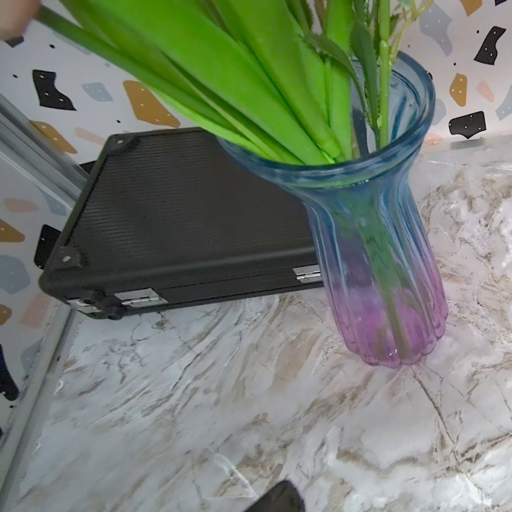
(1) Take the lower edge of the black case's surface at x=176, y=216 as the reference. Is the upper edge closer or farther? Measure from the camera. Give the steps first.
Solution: Normal (right, down, forward): [-0.41, -0.59, -0.70]
Result: Farther
